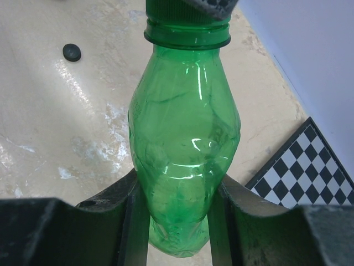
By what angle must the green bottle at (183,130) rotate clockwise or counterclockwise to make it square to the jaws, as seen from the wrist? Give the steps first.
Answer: Ends: upper (189,0); lower (176,257)
Axis, lower to upper (right, down, forward): x=0.04, y=-0.94, z=-0.34
Fingers: x=0.01, y=-0.76, z=0.65
Result: Turn it CCW by 3°
